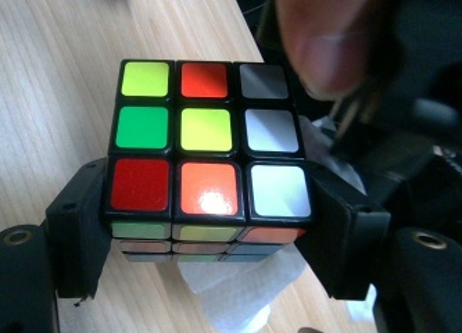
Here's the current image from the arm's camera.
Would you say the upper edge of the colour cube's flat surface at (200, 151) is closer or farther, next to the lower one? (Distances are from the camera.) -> Farther
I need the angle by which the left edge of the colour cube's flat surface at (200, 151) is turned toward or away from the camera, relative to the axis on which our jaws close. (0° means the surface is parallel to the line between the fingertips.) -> 1° toward
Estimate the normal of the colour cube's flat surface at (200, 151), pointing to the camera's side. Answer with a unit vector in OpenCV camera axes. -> x=0.20, y=-0.43, z=-0.88
